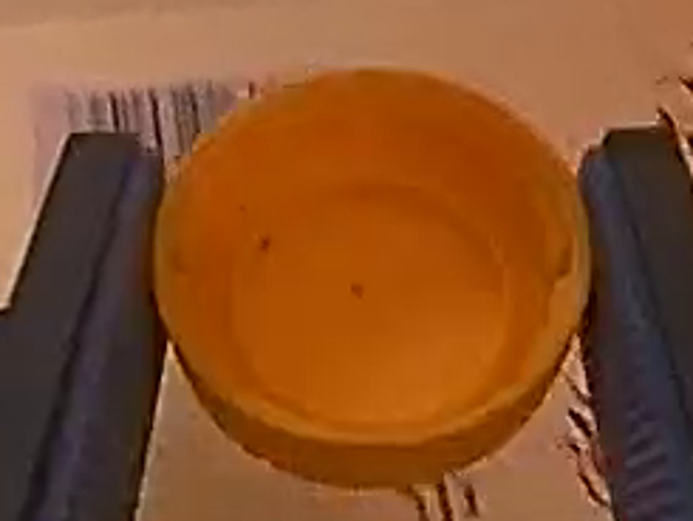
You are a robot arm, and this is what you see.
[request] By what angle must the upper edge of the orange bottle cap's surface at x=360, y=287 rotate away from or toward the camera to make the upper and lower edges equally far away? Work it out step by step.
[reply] Normal (right, down, forward): [0.09, -0.32, -0.94]
Result: Turn it toward the camera by 18 deg
